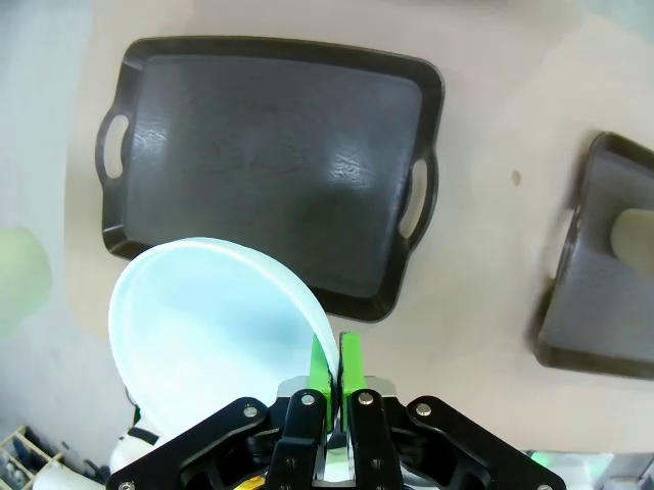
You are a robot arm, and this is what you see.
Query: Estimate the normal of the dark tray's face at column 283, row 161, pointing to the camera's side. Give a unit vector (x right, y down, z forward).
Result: x=-0.17, y=0.22, z=-0.96
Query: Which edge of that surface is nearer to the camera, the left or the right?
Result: The right edge.
